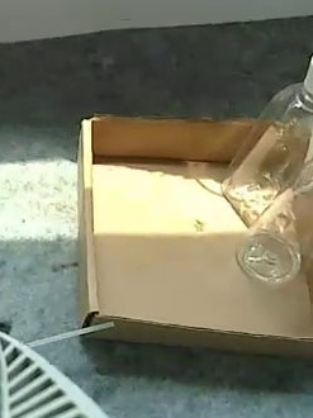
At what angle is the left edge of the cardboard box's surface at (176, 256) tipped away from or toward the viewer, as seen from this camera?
18 deg toward the viewer.
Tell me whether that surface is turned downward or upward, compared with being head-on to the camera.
Upward.
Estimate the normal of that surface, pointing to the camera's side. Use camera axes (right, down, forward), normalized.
x=0.24, y=-0.52, z=-0.82
